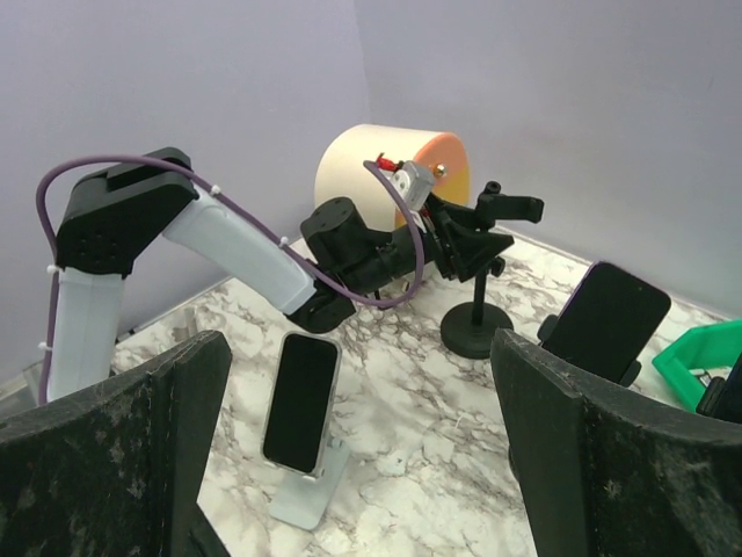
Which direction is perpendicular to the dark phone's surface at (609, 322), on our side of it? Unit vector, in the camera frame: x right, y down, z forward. x=-0.23, y=-0.02, z=-0.97
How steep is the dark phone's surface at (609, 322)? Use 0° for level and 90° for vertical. 49 degrees
